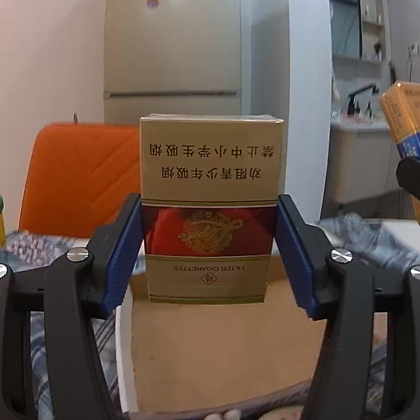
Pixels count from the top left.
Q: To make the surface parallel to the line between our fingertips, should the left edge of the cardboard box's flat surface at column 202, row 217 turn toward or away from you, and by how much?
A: turn it toward me by 1 degree
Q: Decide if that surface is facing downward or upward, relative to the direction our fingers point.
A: upward
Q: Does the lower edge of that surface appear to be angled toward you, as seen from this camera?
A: no
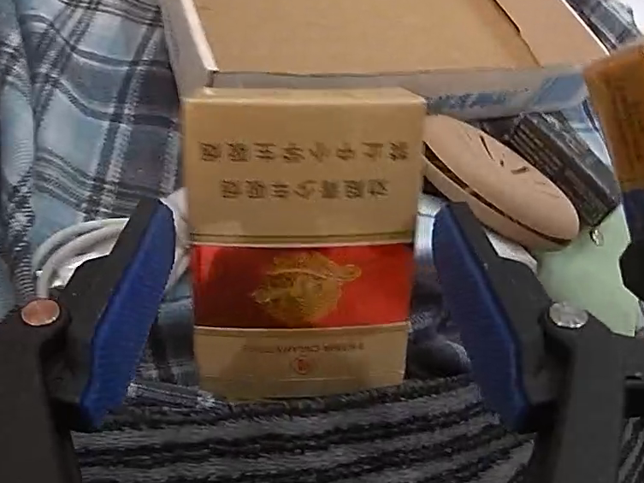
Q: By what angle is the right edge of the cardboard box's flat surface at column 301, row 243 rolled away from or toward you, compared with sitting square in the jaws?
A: away from me by 4 degrees
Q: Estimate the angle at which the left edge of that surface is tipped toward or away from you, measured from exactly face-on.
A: toward me by 6 degrees
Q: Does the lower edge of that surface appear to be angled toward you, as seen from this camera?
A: no
